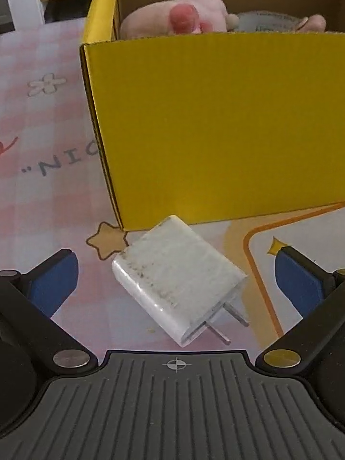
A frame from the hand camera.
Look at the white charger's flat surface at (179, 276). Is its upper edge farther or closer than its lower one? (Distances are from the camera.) Farther.
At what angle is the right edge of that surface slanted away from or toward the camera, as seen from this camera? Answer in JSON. {"direction": "toward", "degrees": 1}
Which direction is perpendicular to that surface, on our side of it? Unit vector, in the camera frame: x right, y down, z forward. x=-0.03, y=-0.53, z=-0.85
